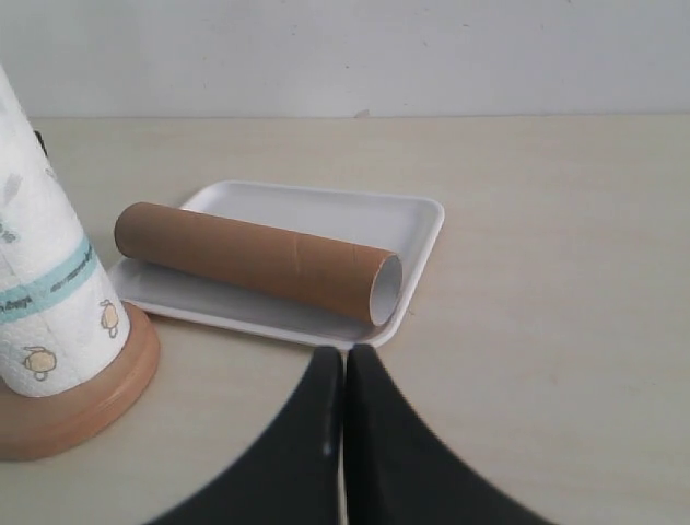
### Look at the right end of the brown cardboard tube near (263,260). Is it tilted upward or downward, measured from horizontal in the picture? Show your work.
Ends: right (399,293); left (115,223)
Result: down

